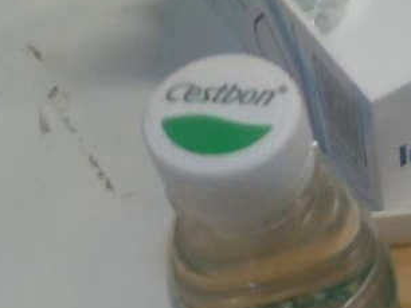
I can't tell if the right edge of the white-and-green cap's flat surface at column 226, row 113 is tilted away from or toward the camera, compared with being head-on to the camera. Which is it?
toward
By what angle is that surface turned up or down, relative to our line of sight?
43° up
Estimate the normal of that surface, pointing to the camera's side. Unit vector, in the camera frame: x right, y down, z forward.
x=-0.22, y=-0.63, z=-0.75
